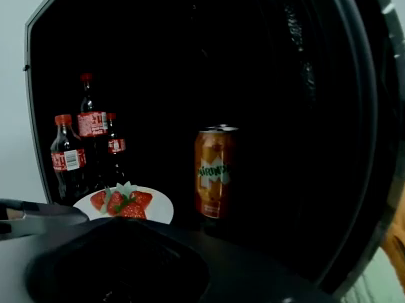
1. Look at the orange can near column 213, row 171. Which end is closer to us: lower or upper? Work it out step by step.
Ends: upper column 215, row 125; lower column 207, row 218
Axis, lower to upper (right, down, forward): (0.04, -0.97, -0.22)
Result: upper
